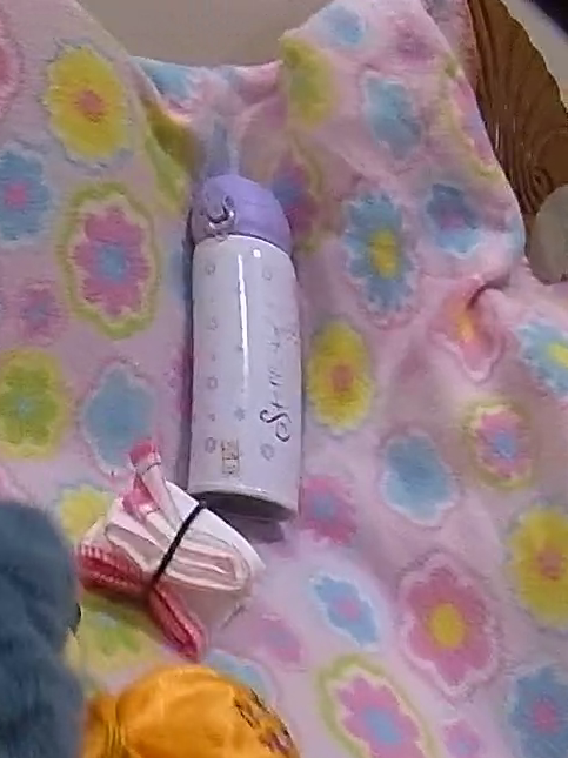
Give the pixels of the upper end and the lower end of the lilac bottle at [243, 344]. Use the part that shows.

[230, 172] and [240, 518]

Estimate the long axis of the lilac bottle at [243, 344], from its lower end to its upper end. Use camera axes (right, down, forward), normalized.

(0.05, -0.93, 0.37)

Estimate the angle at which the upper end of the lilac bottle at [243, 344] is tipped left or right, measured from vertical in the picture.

2 deg left

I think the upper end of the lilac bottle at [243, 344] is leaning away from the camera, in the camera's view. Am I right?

yes

